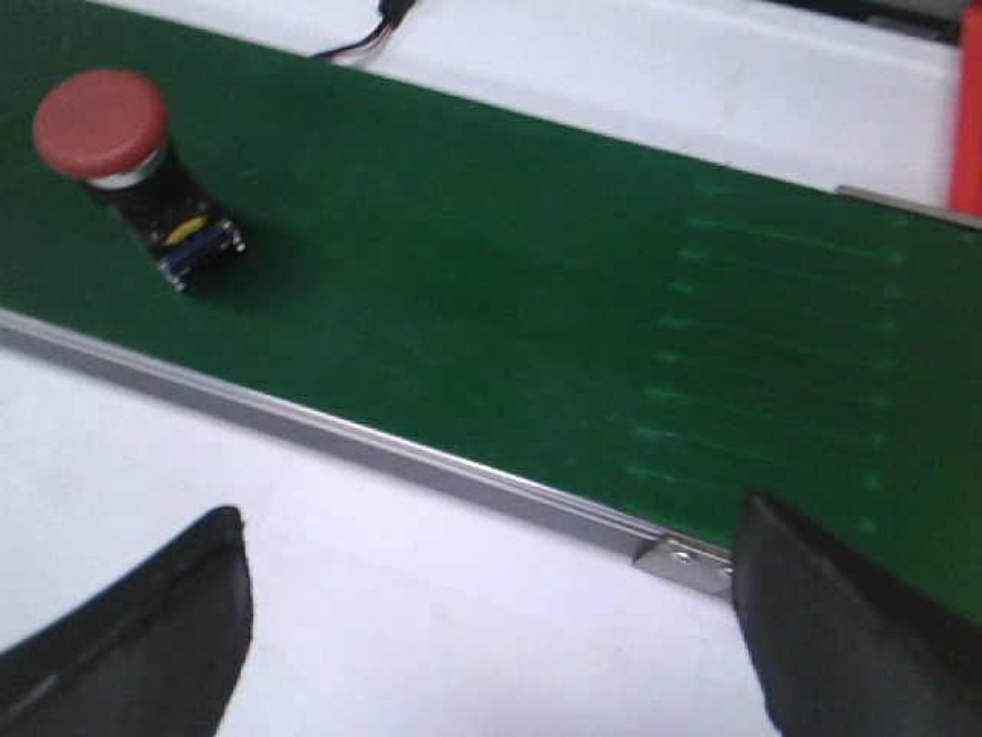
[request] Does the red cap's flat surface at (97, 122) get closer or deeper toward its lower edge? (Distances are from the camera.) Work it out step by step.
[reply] Normal (right, down, forward): [0.02, -0.29, -0.96]
Result: closer
